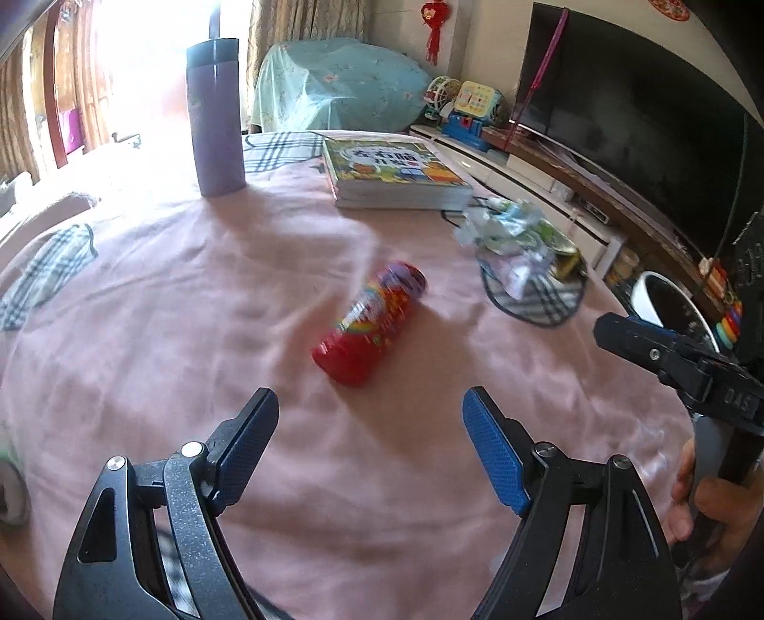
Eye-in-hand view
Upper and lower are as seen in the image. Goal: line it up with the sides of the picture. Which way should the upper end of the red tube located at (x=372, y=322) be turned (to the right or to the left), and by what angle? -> Turn it left by 33 deg.
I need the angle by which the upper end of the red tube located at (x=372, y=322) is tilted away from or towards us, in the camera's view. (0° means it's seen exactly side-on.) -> Away by 35 deg.
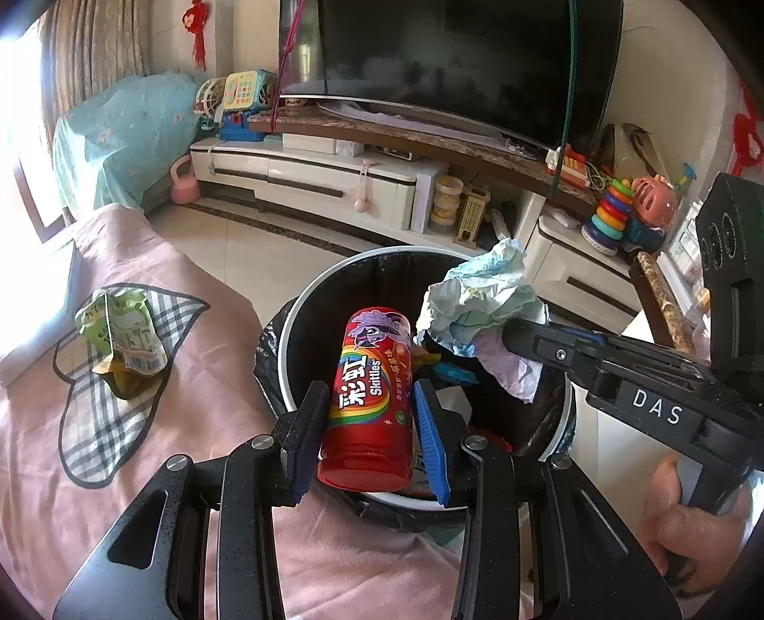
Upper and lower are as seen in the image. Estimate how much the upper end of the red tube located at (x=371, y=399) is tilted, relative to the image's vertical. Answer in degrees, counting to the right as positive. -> 3
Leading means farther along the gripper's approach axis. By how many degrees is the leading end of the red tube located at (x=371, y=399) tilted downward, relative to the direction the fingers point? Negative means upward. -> -27
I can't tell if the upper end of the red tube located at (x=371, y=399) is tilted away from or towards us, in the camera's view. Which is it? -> Away.
